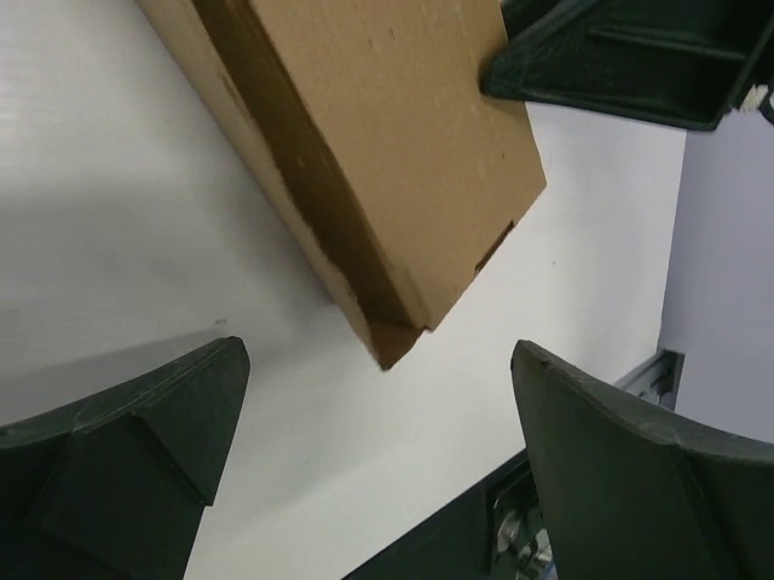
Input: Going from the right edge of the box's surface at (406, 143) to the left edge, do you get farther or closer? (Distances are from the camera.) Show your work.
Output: Normal (right, down, forward): [0.69, 0.16, -0.71]
Result: closer
